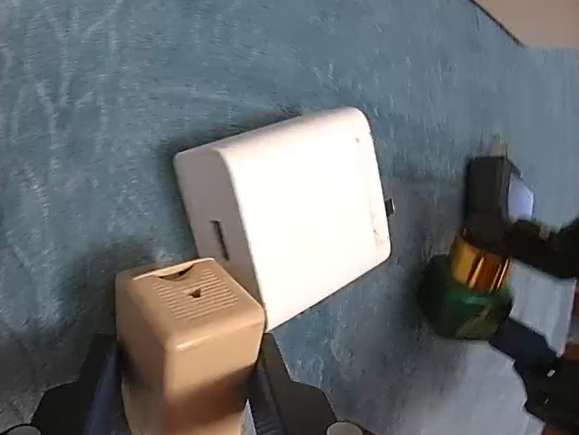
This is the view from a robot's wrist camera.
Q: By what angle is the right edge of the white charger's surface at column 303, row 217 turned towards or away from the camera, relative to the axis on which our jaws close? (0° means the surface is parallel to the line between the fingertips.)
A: 26 deg away
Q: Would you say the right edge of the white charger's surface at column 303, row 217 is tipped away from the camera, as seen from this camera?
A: Yes
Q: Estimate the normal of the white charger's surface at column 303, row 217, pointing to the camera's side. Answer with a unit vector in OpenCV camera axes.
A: (0.65, 0.05, -0.76)
